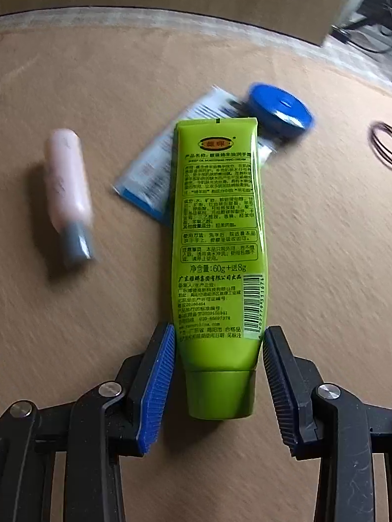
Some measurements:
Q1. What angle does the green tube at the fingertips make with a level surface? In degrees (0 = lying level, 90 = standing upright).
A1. 2°

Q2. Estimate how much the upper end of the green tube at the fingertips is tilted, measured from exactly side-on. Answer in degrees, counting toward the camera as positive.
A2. -21

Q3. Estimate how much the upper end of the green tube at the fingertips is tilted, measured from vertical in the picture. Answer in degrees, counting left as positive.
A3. 1

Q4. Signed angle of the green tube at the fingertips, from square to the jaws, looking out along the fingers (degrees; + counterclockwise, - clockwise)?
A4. 1

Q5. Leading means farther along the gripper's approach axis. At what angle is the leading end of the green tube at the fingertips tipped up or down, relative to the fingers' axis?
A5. 55° up

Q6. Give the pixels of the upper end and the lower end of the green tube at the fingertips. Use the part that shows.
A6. (218, 118) and (221, 419)

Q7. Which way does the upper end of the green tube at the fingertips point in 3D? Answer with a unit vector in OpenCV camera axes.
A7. x=0.02, y=-0.95, z=0.31

